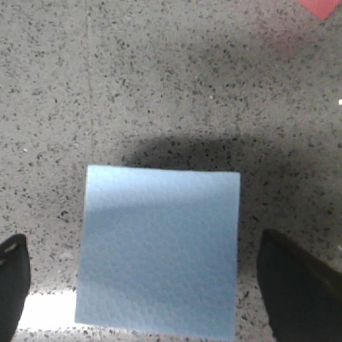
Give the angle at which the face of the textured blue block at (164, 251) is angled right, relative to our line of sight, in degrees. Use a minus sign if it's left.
-1
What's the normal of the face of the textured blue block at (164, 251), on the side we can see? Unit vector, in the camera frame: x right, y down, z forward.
(0.01, -0.10, -1.00)
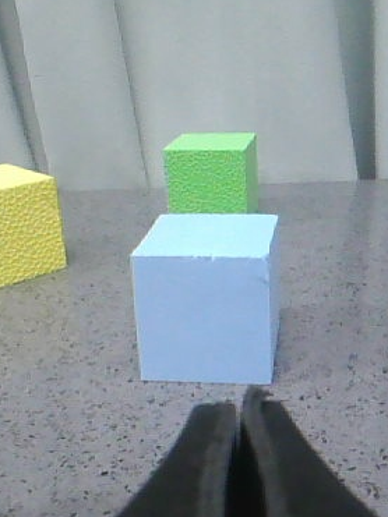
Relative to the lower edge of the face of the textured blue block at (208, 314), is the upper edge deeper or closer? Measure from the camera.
Closer.
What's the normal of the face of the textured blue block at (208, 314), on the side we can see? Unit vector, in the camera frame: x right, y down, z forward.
(-0.17, 0.35, -0.92)
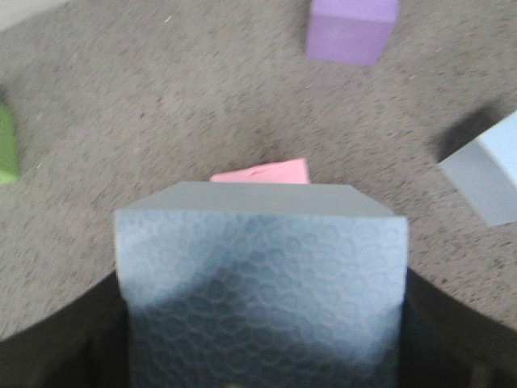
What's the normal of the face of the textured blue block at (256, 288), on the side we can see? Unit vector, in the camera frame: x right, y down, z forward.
(-0.02, 0.12, -0.99)
